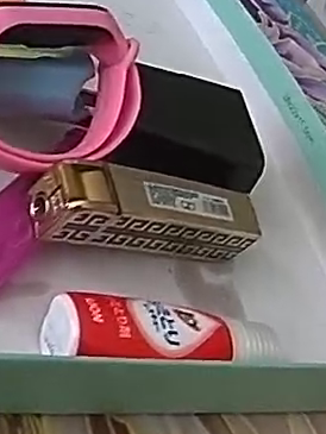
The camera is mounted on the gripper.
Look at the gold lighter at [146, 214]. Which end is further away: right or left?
The right end.
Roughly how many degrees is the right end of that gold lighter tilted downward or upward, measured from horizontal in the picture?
Downward by 9 deg.
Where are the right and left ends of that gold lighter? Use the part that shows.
[260, 234] and [31, 196]
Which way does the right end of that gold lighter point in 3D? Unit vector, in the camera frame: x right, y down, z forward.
x=0.74, y=0.10, z=0.66
